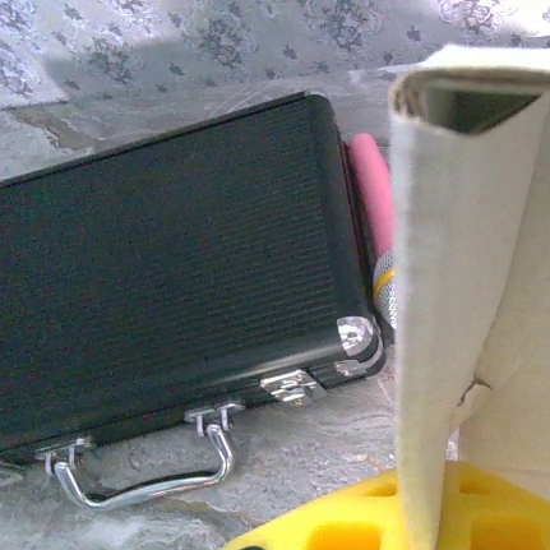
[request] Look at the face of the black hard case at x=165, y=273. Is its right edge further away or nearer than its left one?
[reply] Nearer
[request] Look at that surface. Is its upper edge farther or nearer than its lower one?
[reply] Farther
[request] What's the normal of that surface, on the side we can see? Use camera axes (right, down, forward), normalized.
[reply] [-0.39, -0.50, -0.77]
